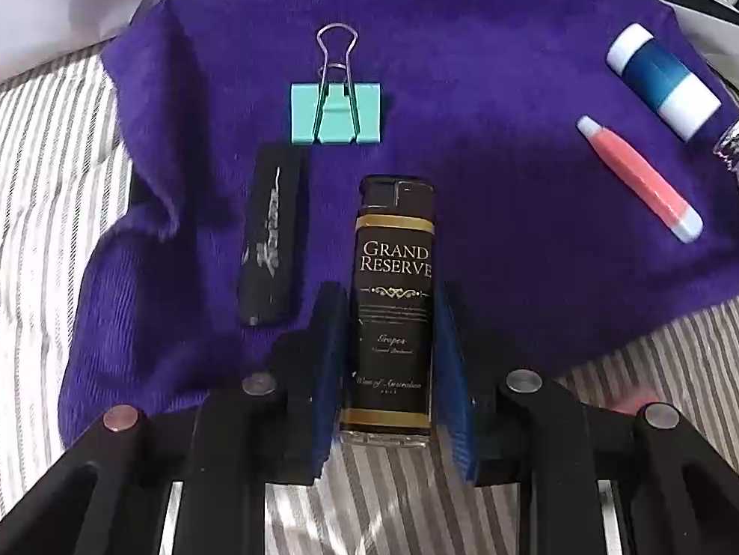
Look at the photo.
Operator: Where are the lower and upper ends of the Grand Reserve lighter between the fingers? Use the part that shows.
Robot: (389, 437) and (394, 176)
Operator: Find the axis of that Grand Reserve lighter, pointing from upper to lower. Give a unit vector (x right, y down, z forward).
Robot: (-0.04, 0.96, -0.28)
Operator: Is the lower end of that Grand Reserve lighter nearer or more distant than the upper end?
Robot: Nearer
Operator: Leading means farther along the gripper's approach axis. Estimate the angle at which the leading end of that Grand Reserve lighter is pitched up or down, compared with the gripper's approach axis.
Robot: Up by 46°
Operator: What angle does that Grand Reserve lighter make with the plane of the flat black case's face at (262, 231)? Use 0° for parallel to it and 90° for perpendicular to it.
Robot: 5°
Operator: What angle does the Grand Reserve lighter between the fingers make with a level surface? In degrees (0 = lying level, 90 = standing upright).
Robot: 3°
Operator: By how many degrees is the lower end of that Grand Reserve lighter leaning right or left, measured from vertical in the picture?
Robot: Left by 1°
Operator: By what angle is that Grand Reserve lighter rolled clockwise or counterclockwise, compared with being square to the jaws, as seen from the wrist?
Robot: Clockwise by 2°
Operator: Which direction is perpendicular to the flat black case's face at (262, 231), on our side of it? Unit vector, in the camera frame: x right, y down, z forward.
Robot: (0.11, -0.35, -0.93)
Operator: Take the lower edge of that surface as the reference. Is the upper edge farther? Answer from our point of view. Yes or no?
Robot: Yes
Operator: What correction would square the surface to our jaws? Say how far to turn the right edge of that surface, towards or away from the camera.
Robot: Turn it towards the camera by 8°
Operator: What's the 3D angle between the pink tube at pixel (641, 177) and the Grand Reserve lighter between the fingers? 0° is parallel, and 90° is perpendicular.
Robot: 41°
